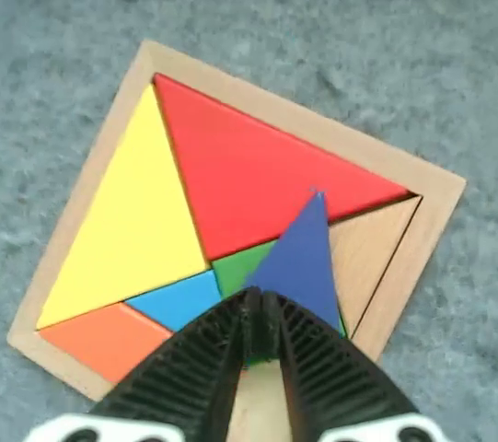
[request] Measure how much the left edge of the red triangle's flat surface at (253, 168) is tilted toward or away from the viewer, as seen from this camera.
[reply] Away from the viewer by 14°.
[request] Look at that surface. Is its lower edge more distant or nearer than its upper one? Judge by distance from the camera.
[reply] Nearer.
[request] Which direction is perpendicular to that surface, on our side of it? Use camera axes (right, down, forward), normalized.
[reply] (-0.26, -0.07, -0.96)
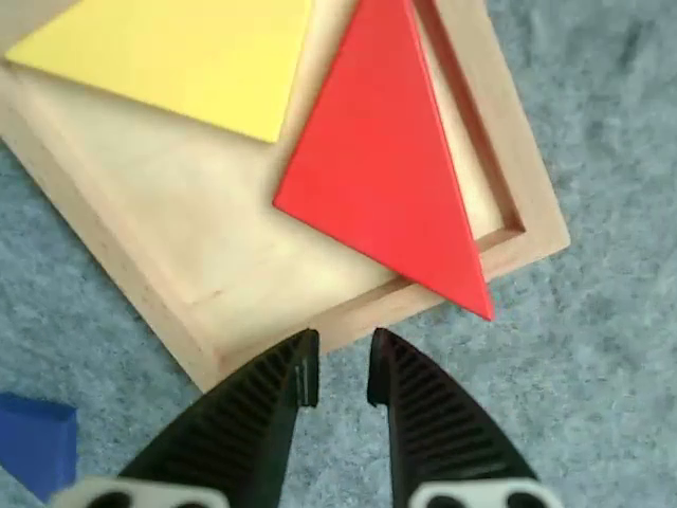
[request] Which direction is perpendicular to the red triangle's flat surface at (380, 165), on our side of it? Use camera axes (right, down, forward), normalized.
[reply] (-0.08, 0.36, -0.93)
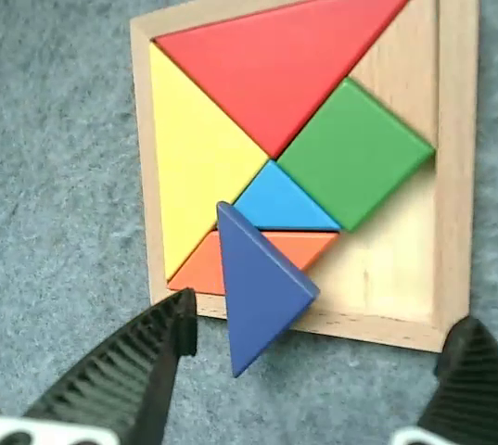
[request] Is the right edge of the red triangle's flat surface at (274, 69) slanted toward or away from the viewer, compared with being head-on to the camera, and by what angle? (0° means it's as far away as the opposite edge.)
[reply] Toward the viewer by 23°.
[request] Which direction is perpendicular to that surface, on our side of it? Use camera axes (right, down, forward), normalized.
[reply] (-0.43, 0.12, -0.90)
